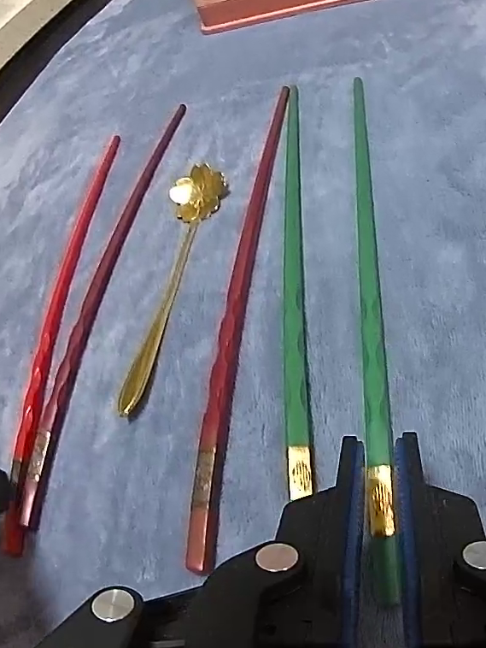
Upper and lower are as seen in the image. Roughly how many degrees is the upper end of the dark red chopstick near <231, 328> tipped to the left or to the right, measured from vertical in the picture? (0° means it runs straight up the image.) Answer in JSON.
{"direction": "right", "degrees": 10}
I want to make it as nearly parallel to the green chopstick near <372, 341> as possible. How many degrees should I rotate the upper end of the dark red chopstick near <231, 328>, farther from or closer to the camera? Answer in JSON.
{"turn": "farther", "degrees": 1}
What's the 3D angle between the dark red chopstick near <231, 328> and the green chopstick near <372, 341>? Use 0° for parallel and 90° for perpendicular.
4 degrees
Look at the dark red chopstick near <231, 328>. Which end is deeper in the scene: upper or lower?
Upper
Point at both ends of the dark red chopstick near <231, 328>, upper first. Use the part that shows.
<286, 87> and <197, 573>
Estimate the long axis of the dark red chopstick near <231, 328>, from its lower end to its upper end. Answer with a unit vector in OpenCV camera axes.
x=0.15, y=-0.84, z=0.53
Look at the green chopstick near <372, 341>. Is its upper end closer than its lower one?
No
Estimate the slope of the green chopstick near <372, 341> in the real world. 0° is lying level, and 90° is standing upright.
1 degree
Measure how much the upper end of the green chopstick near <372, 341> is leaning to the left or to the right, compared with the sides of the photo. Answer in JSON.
{"direction": "left", "degrees": 3}
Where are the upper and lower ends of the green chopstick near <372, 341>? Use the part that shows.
<358, 78> and <387, 605>
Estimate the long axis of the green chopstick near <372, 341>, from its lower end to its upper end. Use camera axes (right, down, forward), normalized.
x=0.08, y=-0.84, z=0.54
